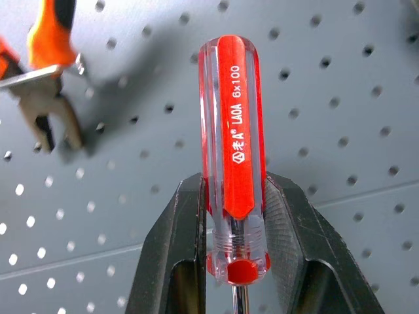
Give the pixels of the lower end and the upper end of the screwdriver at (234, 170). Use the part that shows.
(240, 313) and (228, 35)
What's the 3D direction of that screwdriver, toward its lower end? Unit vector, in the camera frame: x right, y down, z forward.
[0.04, 1.00, -0.04]
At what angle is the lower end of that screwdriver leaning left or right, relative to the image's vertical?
Right by 3°
